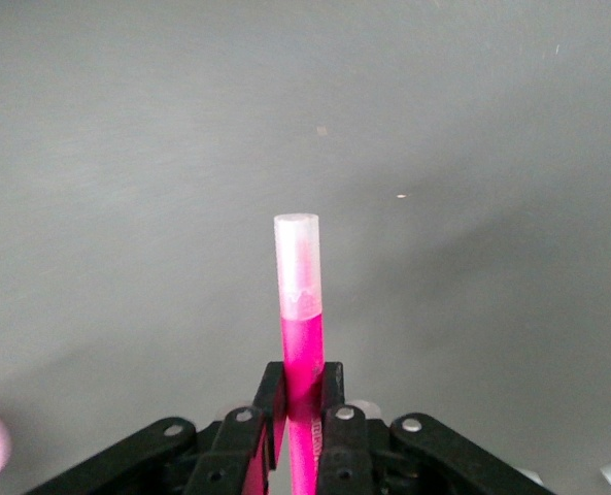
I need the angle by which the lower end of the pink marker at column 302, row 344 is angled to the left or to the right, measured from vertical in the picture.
right by 3°
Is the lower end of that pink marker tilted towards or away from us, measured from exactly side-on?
away
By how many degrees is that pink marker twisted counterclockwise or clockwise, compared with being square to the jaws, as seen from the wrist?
CCW by 1°
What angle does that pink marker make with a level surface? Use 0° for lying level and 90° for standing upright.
4°
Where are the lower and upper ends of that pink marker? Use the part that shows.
column 309, row 494 and column 296, row 214
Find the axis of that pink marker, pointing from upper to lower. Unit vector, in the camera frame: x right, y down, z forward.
(0.04, 0.99, 0.15)
